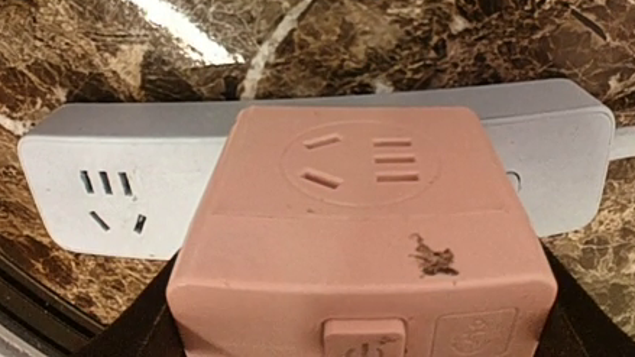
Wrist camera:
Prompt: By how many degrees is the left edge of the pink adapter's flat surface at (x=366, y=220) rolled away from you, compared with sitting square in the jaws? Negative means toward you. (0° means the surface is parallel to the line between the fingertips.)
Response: -2

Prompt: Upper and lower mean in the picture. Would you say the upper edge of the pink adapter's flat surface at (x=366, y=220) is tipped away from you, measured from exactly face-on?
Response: Yes

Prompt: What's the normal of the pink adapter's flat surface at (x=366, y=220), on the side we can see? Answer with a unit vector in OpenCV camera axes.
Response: [-0.02, -0.79, -0.61]

